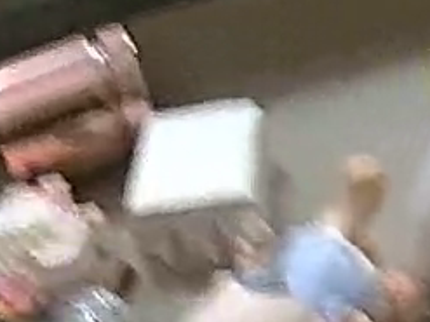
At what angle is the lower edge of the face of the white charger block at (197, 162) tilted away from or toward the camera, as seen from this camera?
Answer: 56 degrees toward the camera
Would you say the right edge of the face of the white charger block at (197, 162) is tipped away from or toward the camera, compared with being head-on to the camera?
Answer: toward the camera
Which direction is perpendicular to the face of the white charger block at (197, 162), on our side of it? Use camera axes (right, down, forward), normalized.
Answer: (-0.20, -0.81, -0.56)
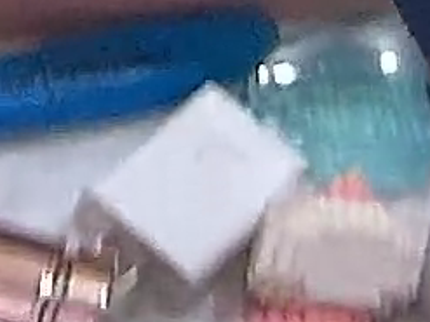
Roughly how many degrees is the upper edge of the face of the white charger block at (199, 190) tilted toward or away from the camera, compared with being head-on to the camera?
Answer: 27 degrees away from the camera
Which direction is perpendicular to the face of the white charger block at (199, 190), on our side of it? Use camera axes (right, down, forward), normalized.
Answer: (0.25, -0.46, -0.85)
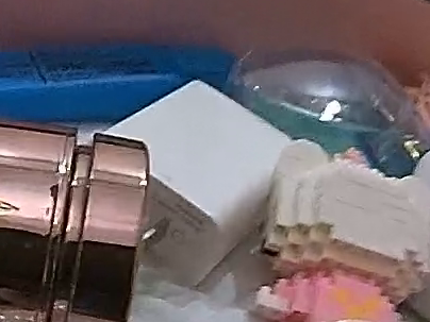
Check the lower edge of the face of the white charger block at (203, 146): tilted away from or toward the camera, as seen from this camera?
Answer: toward the camera
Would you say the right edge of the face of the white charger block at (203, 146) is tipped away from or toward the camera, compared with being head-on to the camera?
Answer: away from the camera
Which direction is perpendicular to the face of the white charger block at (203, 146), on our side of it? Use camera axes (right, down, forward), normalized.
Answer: (0.33, -0.75, -0.57)
